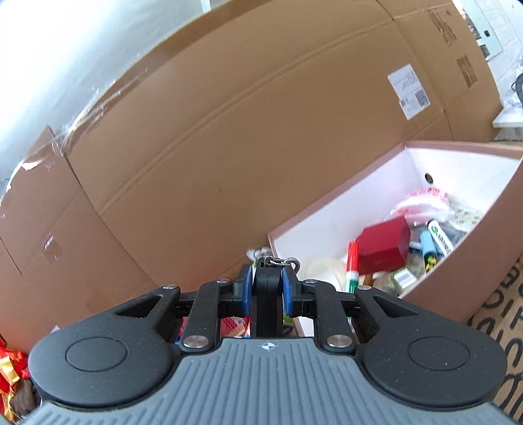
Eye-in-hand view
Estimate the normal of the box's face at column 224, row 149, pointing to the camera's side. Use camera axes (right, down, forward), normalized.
x=0.06, y=0.24, z=-0.97
